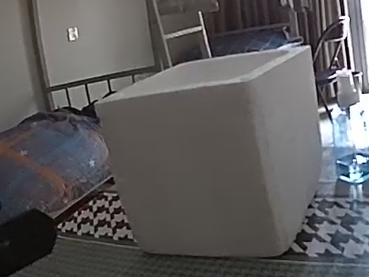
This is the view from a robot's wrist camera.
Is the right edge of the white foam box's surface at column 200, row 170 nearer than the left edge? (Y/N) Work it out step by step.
Normal (right, down, forward): [-0.48, 0.34, -0.81]
Result: Y
